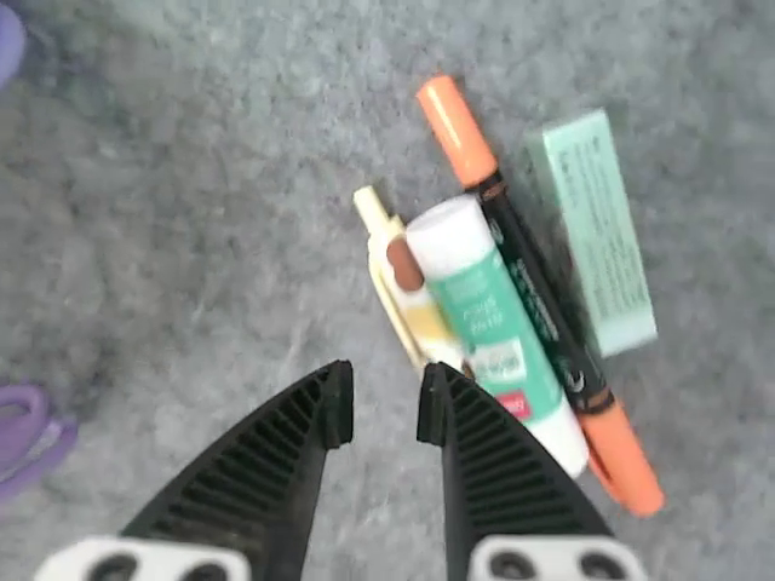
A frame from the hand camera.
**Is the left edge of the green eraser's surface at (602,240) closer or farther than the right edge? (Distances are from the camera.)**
closer

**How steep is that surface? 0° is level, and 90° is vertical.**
4 degrees

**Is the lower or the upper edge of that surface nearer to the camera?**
upper

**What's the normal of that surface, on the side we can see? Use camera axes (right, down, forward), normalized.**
(0.07, 0.22, -0.97)

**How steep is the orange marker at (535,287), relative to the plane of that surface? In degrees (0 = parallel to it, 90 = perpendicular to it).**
5 degrees

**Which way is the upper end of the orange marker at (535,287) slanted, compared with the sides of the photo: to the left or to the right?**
left

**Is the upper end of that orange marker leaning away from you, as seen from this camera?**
no

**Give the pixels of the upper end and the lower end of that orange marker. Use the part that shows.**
(433,78) and (648,515)

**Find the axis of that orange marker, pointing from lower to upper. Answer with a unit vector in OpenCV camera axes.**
(-0.47, -0.87, -0.14)

